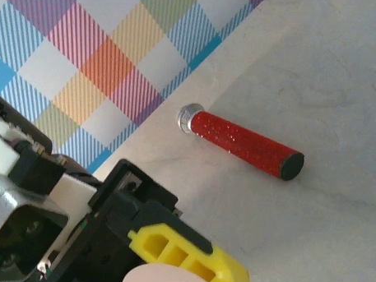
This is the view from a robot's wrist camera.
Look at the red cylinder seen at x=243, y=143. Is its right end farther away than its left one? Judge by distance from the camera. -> No
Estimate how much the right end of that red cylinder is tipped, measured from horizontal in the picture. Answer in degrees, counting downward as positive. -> 27
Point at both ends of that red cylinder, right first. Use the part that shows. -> x=299, y=172 and x=191, y=116
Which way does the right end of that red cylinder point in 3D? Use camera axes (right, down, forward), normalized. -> x=0.56, y=0.36, z=-0.75
